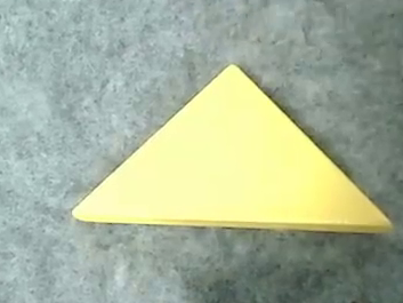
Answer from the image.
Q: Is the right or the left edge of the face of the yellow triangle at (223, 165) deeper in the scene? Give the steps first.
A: Normal (right, down, forward): (-0.28, -0.35, -0.90)
Result: left
